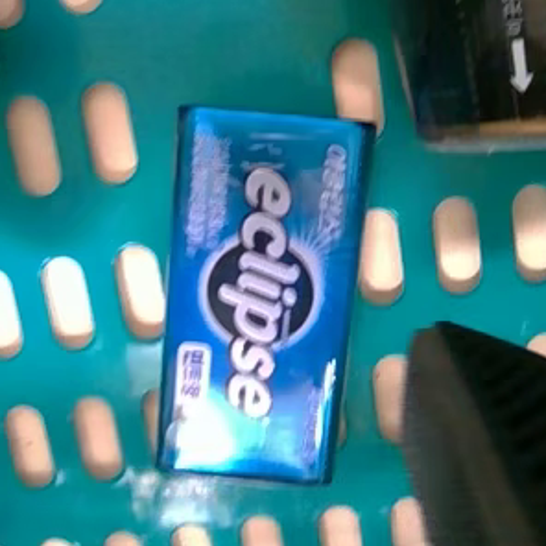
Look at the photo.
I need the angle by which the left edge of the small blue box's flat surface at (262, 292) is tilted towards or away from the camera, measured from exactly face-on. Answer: 0 deg
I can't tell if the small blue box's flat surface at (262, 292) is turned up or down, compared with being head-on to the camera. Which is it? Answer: down
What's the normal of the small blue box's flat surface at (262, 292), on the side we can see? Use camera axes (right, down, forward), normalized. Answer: x=0.01, y=0.19, z=-0.98
